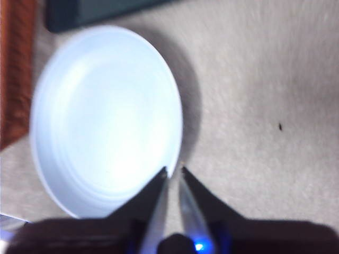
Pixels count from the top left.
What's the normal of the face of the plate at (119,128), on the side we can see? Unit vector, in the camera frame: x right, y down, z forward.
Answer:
(-0.46, -0.02, -0.89)
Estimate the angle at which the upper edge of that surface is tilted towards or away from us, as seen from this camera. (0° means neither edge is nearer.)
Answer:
1° away from us
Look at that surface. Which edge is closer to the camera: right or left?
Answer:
The right edge
